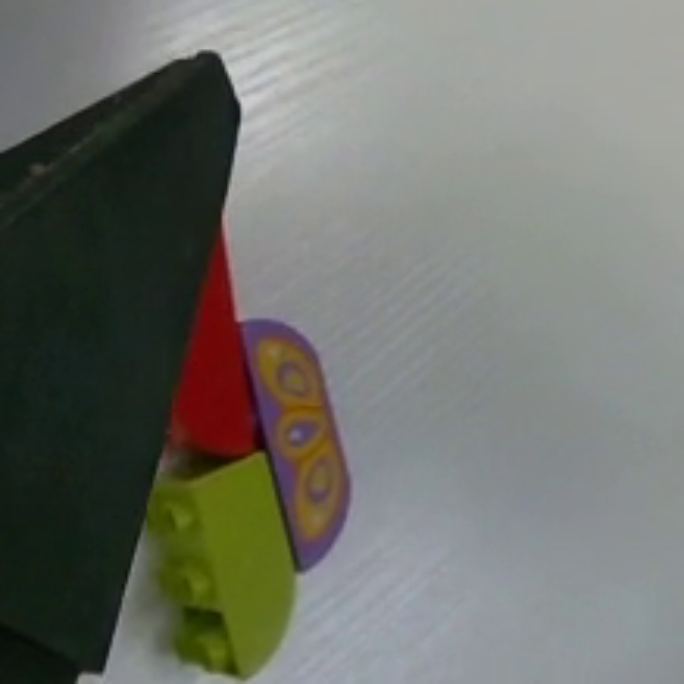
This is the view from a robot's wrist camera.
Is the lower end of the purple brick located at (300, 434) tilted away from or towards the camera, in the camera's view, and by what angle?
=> 8° away
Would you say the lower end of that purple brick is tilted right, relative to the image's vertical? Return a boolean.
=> True
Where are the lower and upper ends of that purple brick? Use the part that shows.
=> (332, 560) and (269, 315)
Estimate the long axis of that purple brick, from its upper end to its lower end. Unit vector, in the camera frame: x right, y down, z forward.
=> (0.29, 0.95, 0.09)
